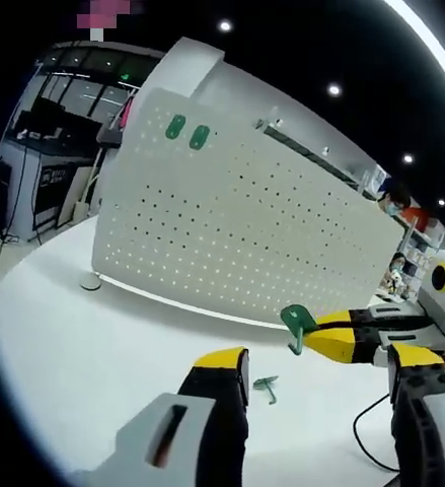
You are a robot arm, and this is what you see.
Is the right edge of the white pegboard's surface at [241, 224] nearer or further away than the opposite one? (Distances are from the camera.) Further away.
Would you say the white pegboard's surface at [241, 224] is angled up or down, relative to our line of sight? Down.
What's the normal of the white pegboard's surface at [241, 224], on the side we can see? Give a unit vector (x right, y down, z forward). [0.08, 0.29, -0.95]
